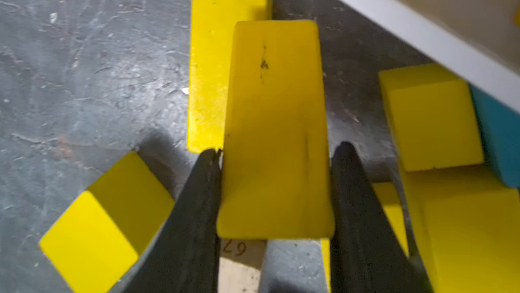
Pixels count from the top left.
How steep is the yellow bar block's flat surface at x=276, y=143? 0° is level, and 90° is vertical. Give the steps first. Normal (right, down, forward): [-0.12, -0.17, -0.98]
Up: [-0.19, 0.40, -0.90]
Result: 34 degrees.
